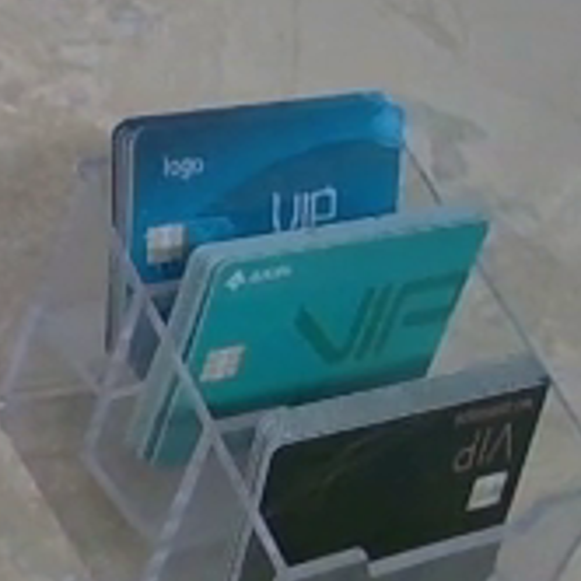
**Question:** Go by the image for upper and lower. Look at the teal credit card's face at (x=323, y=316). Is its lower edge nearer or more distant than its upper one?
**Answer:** More distant.

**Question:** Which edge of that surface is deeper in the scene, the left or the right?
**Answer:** The right edge.

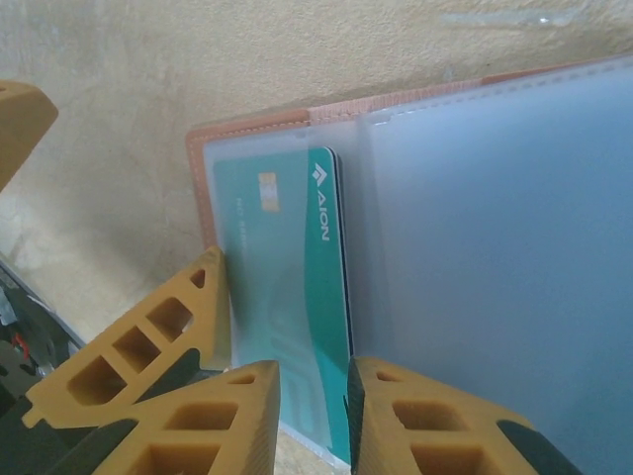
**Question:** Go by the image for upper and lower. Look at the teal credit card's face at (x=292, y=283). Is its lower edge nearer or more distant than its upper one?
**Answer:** More distant.

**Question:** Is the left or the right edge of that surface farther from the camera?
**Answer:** The left edge.

